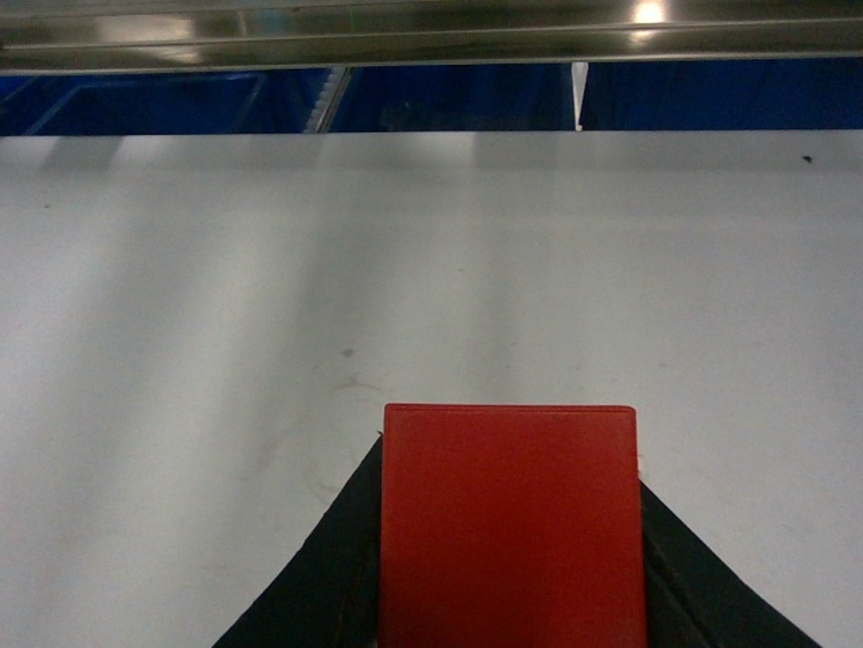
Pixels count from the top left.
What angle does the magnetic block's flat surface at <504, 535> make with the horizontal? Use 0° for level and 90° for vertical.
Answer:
21 degrees.
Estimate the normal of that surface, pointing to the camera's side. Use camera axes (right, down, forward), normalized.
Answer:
[-0.06, -0.16, -0.98]
